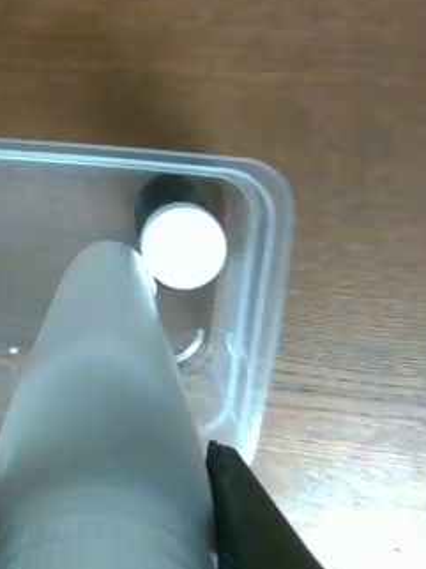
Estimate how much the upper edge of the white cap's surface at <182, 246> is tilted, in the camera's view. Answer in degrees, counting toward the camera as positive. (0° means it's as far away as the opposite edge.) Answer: 8
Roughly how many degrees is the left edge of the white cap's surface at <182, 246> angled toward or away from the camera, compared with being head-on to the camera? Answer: toward the camera by 3 degrees
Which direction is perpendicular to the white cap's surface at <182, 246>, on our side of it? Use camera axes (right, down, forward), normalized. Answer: x=0.10, y=0.21, z=-0.97
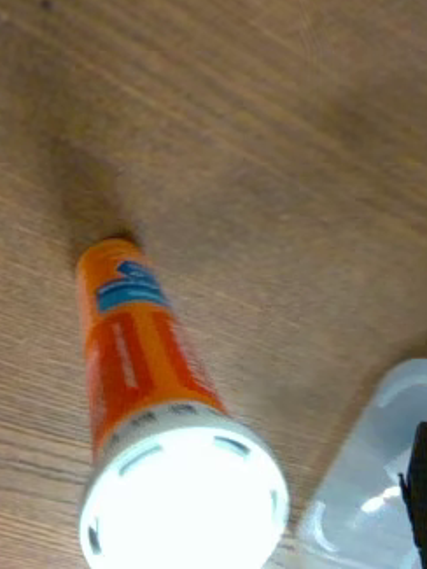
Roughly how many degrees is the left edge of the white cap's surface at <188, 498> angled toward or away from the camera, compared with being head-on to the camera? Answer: toward the camera by 13 degrees
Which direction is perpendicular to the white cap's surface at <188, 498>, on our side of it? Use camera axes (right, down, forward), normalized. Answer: x=0.22, y=0.25, z=-0.94
